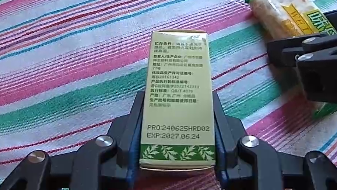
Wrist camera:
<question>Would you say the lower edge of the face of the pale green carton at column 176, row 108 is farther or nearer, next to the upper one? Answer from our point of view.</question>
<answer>nearer</answer>
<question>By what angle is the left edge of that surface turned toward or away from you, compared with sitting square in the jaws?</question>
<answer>0°</answer>
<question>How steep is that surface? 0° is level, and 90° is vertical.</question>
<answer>3°</answer>
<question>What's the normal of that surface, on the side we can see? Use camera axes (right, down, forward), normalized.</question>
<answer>(-0.02, -0.44, -0.90)</answer>
